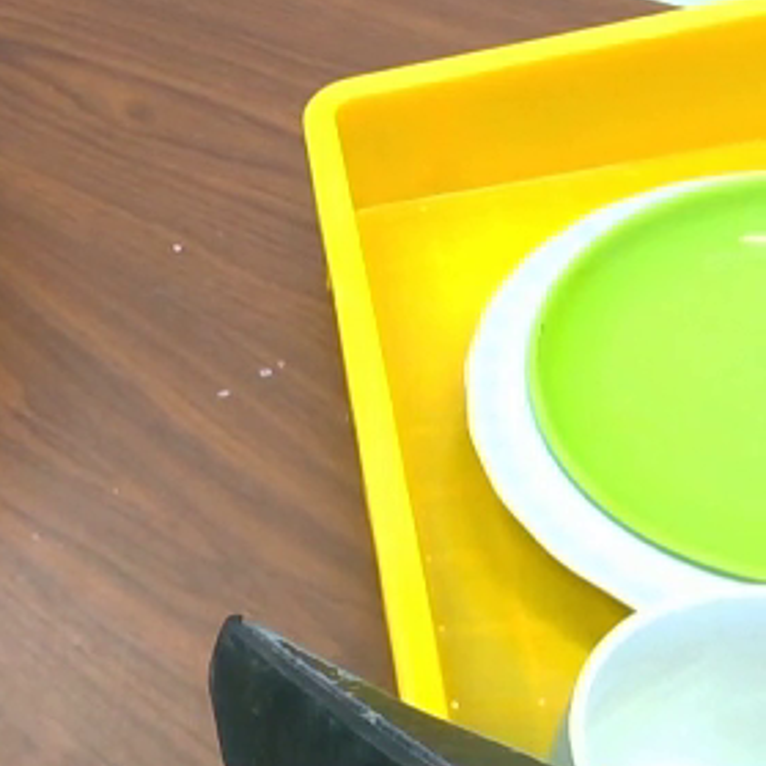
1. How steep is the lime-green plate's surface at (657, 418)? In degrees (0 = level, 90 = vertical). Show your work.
Normal (right, down, forward): [0.01, -0.57, -0.82]
Up: [0.01, -0.58, -0.82]
Result: 1 deg
